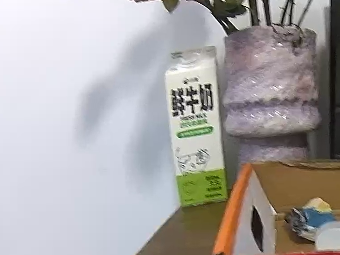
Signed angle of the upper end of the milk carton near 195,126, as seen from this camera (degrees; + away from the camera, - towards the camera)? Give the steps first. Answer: Ends: upper 192,48; lower 204,204
Axis, lower to upper (right, down, forward): (-0.14, -0.99, -0.04)
Result: -3
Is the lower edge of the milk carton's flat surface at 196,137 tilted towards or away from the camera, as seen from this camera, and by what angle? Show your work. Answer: Normal (right, down, forward): (-0.19, 0.08, -0.98)
Result: 6 degrees away
